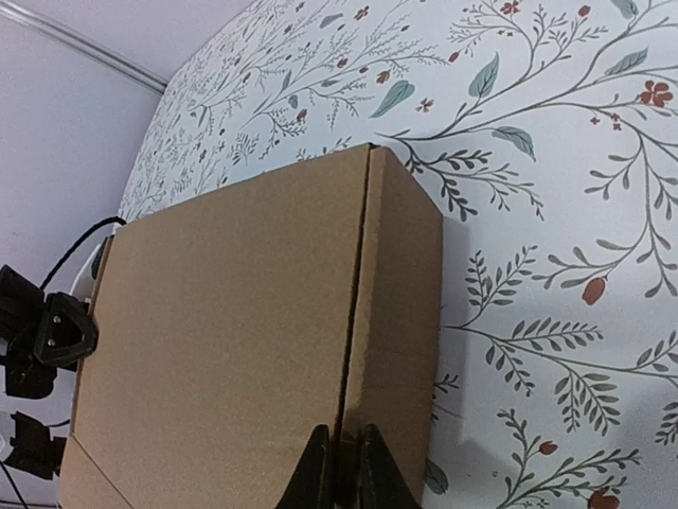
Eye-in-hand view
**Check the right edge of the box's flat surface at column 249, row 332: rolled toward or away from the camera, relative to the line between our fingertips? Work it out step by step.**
Normal (right, down, forward): x=-0.56, y=-0.34, z=-0.76
Line between the fingertips: x=1.00, y=-0.02, z=-0.01
Result: toward

